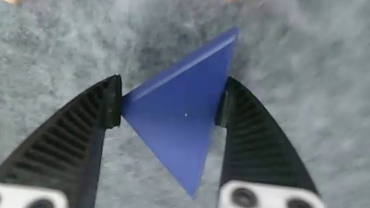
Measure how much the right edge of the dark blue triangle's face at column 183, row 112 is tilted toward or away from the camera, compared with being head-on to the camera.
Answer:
8 deg away from the camera
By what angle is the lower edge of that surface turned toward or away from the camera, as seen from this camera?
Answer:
38 deg away from the camera
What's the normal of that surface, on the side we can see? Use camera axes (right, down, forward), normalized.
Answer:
[0.12, 0.59, -0.80]
